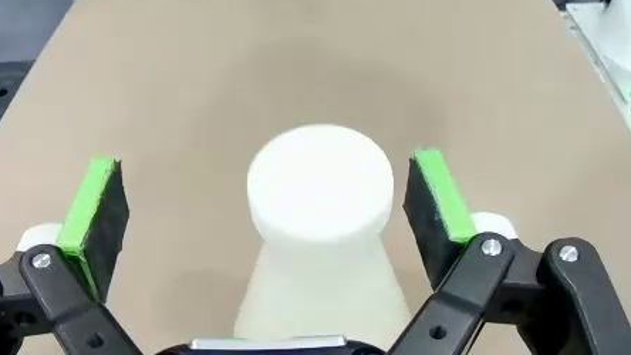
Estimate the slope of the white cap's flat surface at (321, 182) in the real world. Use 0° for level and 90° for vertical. 2 deg.
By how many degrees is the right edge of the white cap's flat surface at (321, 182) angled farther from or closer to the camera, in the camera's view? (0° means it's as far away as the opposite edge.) 1 deg closer to the camera.
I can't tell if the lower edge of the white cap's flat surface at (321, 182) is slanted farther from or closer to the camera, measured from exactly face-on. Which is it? Closer to the camera.
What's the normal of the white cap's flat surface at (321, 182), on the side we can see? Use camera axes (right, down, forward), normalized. (-0.02, -0.60, -0.80)
